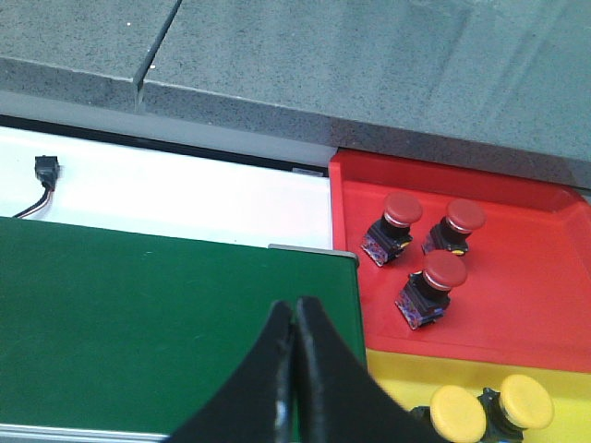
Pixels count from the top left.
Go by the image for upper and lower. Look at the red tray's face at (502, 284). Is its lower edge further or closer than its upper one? Closer.
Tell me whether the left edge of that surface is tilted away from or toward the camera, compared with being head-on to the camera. Toward the camera.
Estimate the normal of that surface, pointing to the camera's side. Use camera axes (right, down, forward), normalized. [0.20, -0.65, -0.73]
